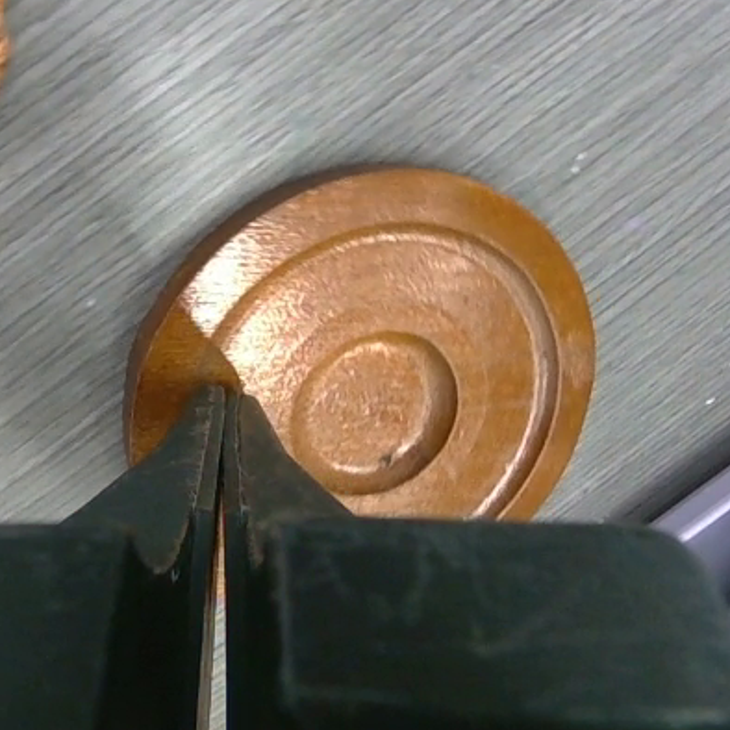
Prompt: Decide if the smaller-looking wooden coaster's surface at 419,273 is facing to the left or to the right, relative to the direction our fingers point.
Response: to the right

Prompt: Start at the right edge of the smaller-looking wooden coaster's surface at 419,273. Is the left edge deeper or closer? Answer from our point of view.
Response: closer

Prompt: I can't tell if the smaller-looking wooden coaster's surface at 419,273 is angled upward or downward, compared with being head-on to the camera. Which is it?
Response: downward

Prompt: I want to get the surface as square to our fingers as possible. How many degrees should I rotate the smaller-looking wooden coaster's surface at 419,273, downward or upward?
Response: turn it downward by 33 degrees

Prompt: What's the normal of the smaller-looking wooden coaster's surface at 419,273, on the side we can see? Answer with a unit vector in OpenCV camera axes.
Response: x=0.39, y=0.35, z=-0.85

